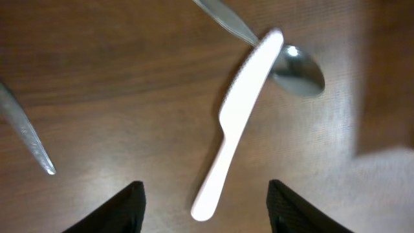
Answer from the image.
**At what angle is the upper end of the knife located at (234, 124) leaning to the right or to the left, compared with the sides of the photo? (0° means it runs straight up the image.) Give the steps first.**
Ends: upper (269, 26); lower (199, 221)
Result: To the right by 20°

